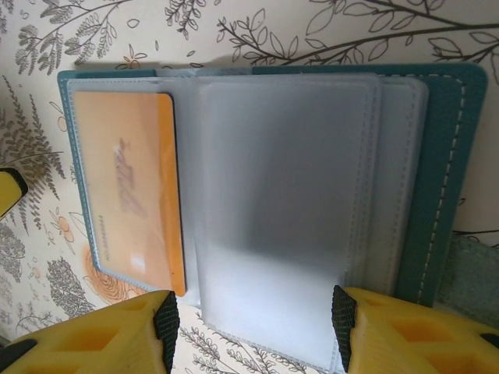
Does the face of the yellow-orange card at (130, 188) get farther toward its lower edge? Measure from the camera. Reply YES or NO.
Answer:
YES
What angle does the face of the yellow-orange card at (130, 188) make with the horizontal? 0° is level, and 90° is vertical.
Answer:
1°
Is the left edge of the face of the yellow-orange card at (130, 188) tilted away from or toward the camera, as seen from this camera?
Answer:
Away
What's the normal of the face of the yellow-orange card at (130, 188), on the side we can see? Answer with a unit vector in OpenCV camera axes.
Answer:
x=-0.50, y=0.27, z=-0.82
